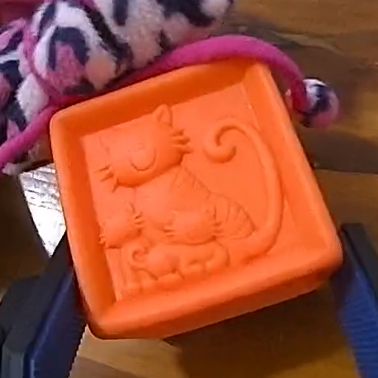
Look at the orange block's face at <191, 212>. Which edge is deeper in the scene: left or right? Left.
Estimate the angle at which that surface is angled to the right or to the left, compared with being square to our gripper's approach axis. 8° left.
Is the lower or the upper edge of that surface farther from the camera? Upper.
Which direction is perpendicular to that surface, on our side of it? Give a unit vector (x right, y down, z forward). x=-0.15, y=-0.26, z=-0.95
